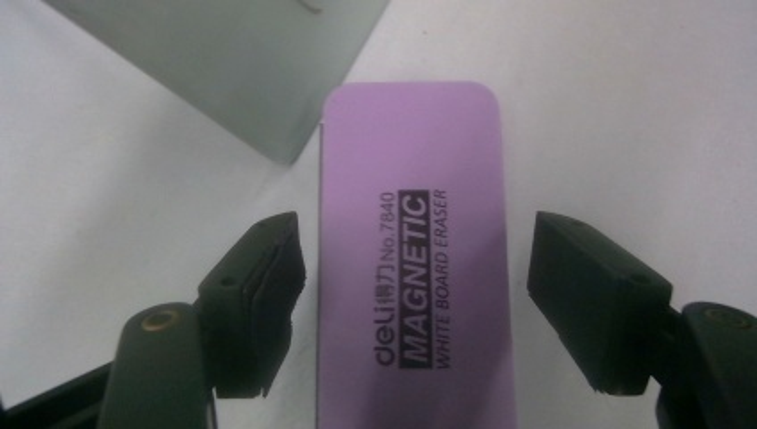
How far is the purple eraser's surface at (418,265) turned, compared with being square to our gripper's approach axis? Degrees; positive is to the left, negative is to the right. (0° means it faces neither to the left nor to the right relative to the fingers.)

0

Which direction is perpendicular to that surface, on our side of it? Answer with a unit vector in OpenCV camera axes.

x=0.00, y=-0.14, z=-0.99

